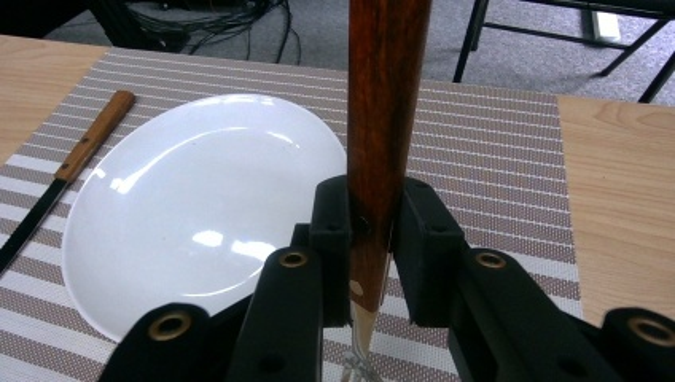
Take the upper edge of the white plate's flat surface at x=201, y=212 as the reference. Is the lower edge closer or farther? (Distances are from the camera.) closer
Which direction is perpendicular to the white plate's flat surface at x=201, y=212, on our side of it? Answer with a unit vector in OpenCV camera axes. x=-0.07, y=-0.52, z=-0.85
